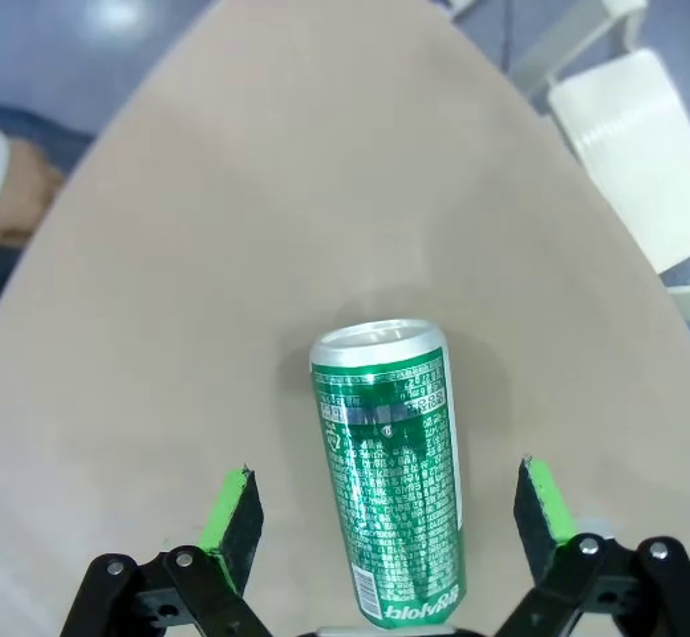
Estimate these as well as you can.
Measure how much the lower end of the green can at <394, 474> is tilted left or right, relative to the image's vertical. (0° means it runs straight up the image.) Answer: Right by 7 deg.
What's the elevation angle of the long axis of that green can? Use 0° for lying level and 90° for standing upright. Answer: 1 deg.
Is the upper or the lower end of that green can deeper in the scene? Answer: The lower end.
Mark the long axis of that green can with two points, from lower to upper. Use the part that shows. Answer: <414, 627> and <374, 321>
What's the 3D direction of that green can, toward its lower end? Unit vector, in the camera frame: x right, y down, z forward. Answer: (0.14, 0.98, 0.15)
